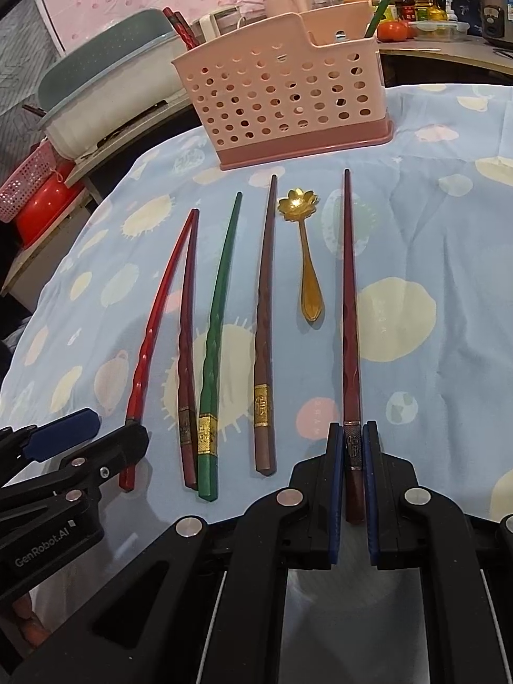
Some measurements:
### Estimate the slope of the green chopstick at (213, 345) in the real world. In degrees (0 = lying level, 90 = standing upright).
1°

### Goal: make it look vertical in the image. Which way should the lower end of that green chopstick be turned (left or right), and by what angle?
turn it right by 6°

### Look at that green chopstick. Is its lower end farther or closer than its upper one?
closer

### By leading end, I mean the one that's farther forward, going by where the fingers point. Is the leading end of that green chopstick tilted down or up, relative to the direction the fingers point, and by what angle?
up by 43°

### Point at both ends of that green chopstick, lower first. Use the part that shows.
(208, 501) and (240, 192)

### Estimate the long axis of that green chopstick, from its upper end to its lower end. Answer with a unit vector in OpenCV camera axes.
[-0.01, 0.81, -0.58]

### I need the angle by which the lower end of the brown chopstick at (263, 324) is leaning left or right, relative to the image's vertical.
left by 2°

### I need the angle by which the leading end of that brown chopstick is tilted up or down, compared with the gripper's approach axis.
up by 43°

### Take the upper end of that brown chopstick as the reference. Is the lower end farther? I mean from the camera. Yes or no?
no

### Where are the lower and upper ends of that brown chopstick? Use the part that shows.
(266, 475) and (275, 174)

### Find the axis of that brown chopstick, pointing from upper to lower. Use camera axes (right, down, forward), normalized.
[-0.03, 0.81, -0.58]

